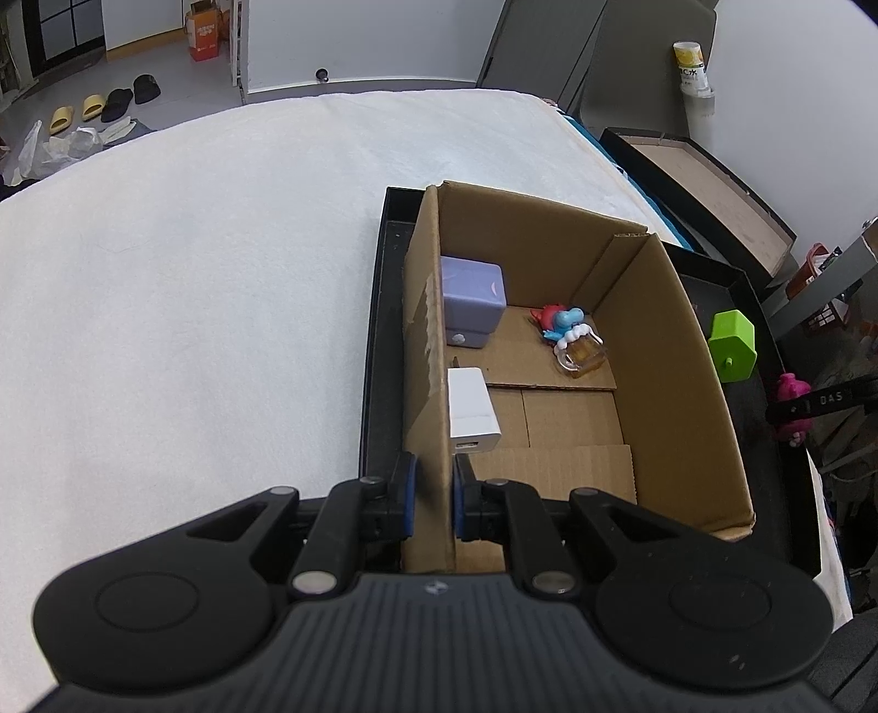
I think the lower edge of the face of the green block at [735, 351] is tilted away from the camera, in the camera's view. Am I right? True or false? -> True.
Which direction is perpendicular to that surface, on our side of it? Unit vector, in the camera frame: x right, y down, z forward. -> [-0.48, 0.65, -0.59]
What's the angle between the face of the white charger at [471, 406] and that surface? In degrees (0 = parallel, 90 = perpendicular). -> 86°.
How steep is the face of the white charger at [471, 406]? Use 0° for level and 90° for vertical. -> 10°.
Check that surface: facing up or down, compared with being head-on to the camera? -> Up.
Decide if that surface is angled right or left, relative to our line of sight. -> Right.
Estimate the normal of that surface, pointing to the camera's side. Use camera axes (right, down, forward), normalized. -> [0.21, -0.62, -0.75]
